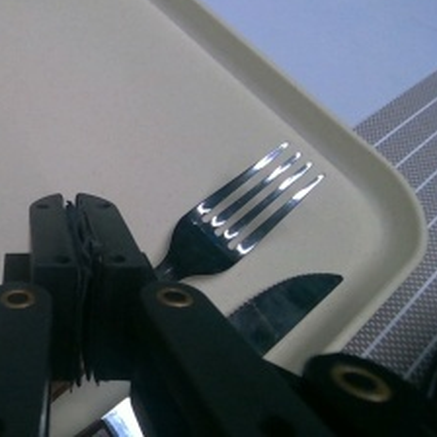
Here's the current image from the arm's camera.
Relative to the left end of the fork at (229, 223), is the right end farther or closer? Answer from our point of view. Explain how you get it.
Ends: right (307, 159); left (159, 280)
Axis, left to right (right, down, forward): [0.56, -0.49, 0.67]
Result: farther
